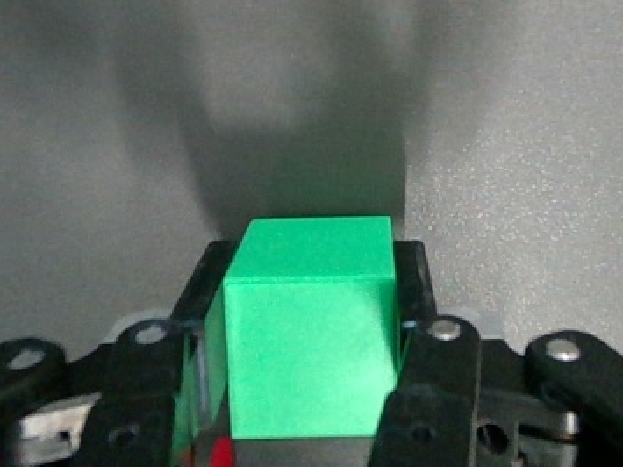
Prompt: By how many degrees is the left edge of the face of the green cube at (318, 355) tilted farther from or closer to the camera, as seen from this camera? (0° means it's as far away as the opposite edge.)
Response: 0 degrees

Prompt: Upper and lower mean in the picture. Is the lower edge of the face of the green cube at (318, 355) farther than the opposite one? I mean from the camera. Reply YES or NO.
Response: YES

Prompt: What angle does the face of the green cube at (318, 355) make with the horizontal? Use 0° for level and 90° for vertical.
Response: 17 degrees

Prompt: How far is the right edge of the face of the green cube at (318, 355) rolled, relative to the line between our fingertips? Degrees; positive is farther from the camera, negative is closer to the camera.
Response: 4

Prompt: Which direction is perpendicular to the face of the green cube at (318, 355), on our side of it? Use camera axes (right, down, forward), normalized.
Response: (-0.01, 0.26, -0.97)

